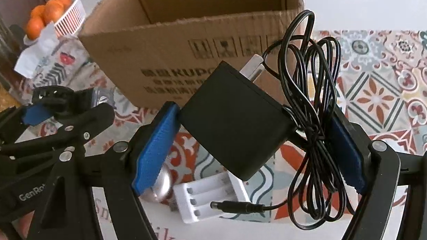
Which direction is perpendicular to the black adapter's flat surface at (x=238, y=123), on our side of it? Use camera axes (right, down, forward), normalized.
(-0.39, -0.01, -0.92)
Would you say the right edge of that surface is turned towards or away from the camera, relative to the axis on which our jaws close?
towards
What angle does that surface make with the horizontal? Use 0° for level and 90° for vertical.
26°
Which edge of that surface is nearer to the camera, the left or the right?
right
